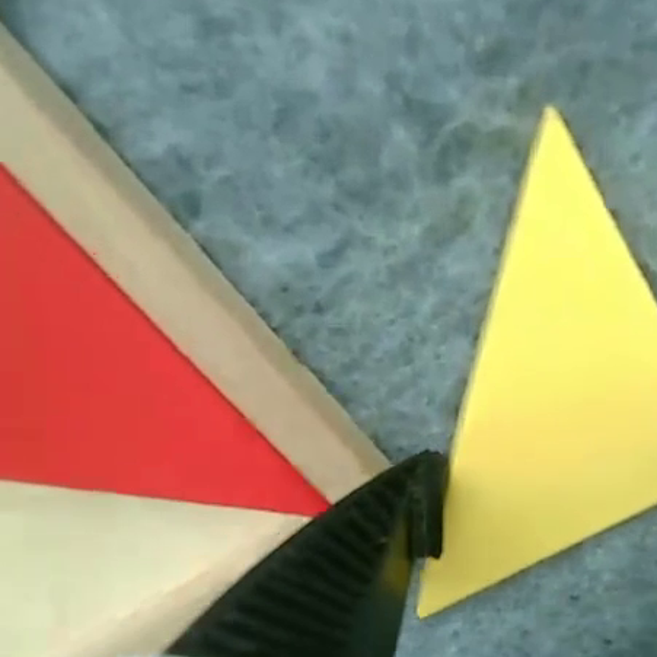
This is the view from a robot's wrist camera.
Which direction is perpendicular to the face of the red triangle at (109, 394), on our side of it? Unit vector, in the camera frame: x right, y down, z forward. x=-0.16, y=0.38, z=-0.91
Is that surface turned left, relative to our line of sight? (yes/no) Yes.
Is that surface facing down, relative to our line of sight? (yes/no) Yes.
